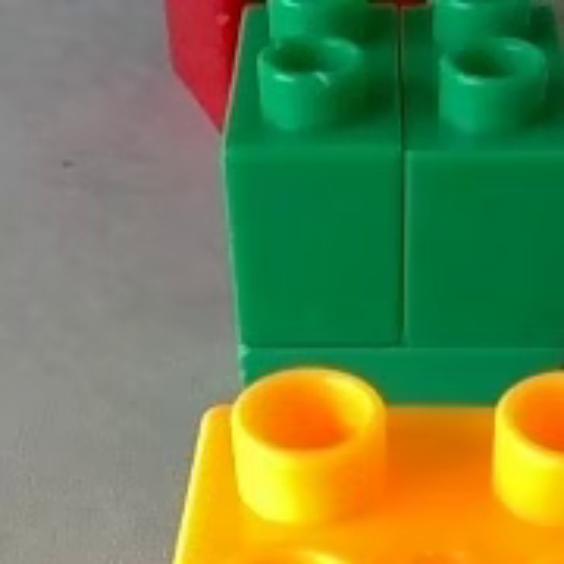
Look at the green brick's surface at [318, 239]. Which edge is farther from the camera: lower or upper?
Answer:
lower
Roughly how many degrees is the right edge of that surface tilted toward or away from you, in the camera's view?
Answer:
1 degree away
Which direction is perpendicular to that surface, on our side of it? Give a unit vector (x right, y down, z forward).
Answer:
(-0.01, 0.46, -0.89)
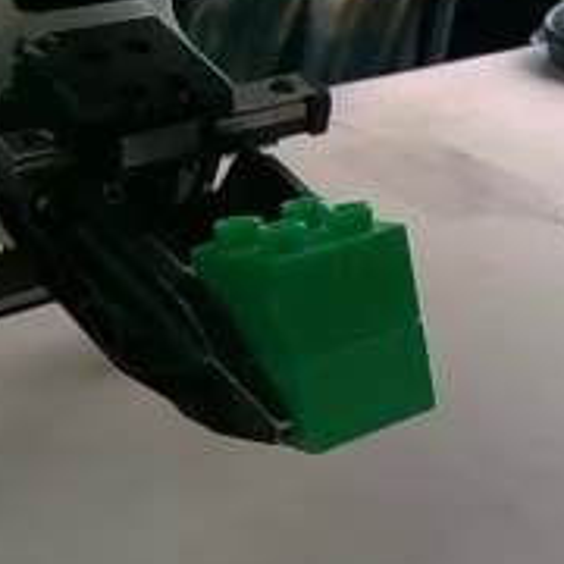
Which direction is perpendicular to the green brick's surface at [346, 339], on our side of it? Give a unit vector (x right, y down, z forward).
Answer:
(0.34, 0.17, -0.92)
